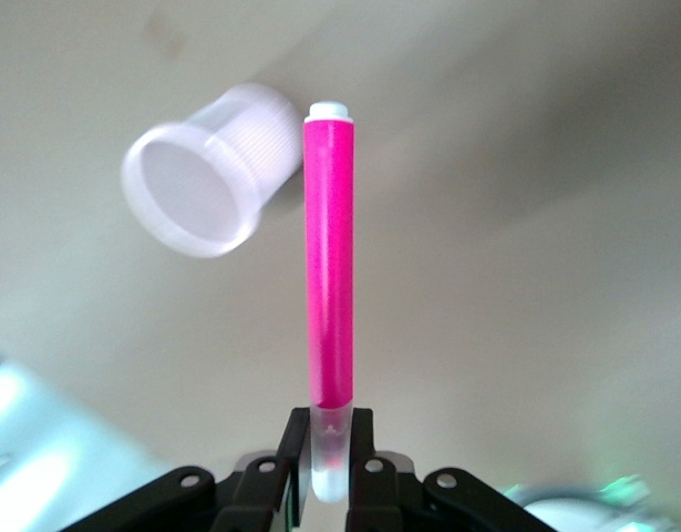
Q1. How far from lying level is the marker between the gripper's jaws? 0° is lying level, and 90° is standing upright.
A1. 23°

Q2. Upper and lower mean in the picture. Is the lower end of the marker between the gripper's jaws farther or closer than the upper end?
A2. farther

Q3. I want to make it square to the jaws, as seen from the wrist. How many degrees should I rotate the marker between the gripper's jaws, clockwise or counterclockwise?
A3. turn it CCW by 2°

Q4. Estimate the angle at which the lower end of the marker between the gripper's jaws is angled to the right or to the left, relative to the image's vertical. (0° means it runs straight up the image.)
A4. 0°

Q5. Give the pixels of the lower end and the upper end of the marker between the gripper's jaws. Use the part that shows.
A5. 329,501 and 328,102

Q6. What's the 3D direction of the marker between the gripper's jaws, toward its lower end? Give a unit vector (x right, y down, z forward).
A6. (0.00, 0.97, 0.25)

